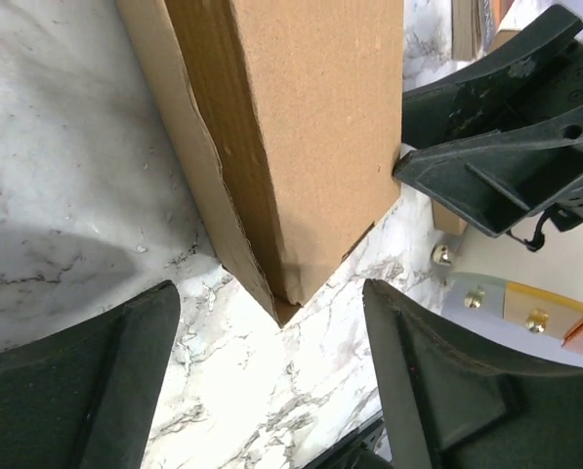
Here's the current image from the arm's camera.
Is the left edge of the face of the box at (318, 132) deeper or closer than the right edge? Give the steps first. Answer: Normal (right, down, forward): [0.78, 0.30, -0.55]
Result: Closer.
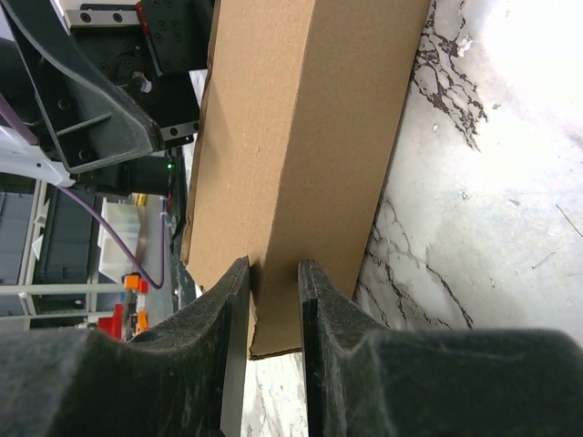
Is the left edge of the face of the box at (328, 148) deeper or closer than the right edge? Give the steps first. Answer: Normal (right, down, forward): [0.47, 0.28, -0.84]
Result: Closer.
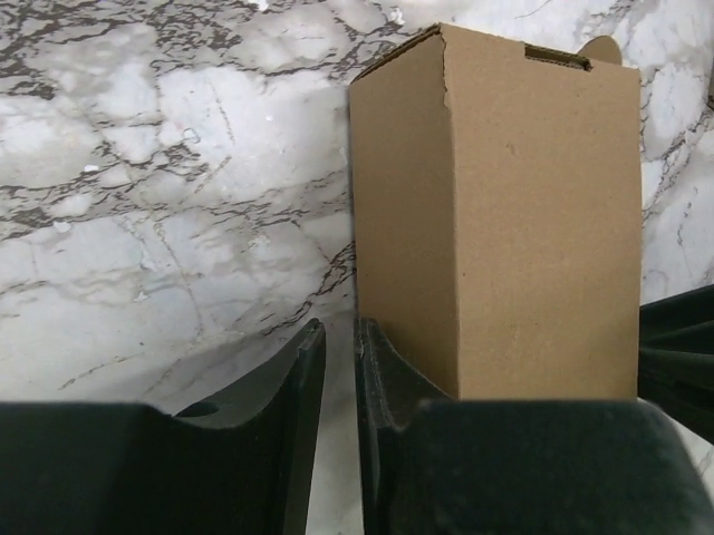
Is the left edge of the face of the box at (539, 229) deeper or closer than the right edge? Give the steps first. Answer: Normal (right, down, forward): [0.47, 0.05, -0.88]
Result: Closer.
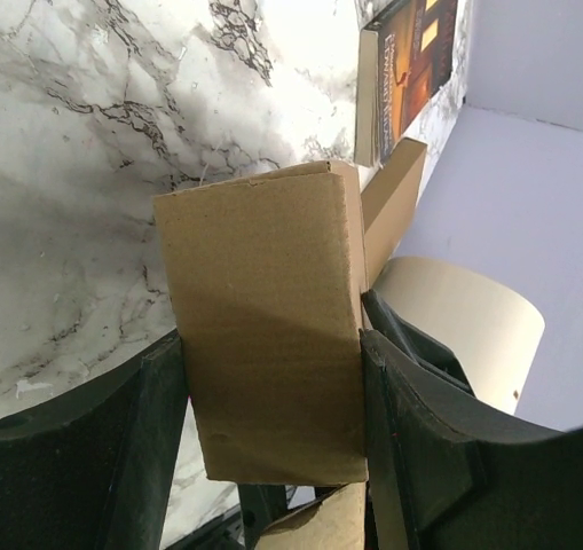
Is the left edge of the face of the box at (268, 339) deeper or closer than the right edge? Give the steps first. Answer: Normal (right, down, forward): [-0.15, 0.25, -0.96]
Result: Deeper.
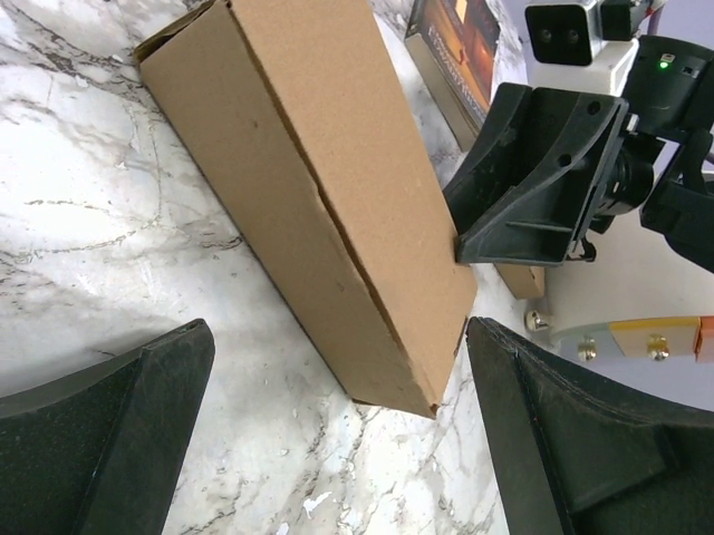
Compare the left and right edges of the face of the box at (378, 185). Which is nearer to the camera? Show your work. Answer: Normal (right, down, forward): [0.82, -0.10, -0.56]
Result: Left.
